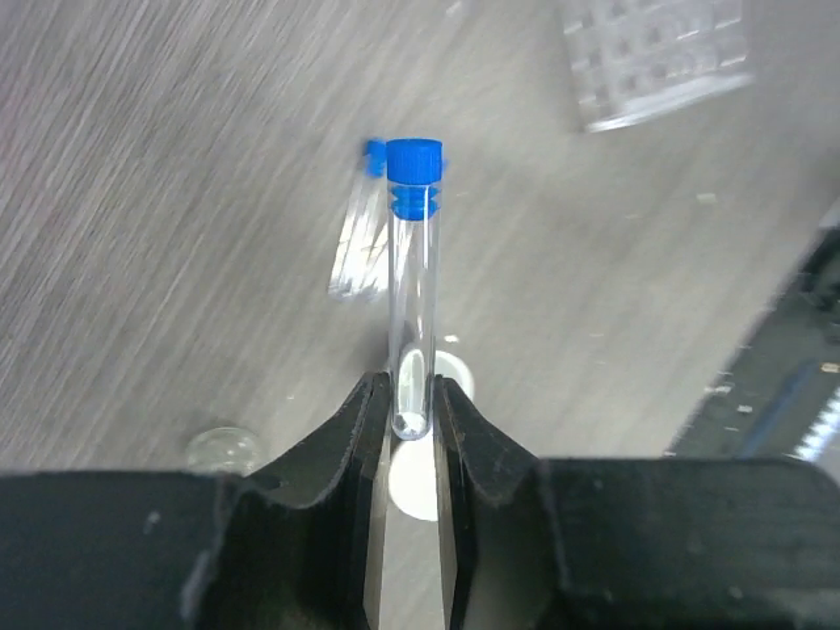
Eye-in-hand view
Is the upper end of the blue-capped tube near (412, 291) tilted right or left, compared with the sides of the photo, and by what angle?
0°
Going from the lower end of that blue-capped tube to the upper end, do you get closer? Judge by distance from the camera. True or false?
true
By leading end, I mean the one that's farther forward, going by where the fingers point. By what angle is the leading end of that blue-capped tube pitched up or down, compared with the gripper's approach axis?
up by 69°
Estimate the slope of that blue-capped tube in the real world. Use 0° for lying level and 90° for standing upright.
15°
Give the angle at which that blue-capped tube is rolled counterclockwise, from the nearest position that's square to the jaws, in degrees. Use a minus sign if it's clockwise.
-1
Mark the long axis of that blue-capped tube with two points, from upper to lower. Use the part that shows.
(413, 139) and (411, 439)
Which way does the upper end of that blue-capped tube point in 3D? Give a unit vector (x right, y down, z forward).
(0.01, -0.87, -0.48)
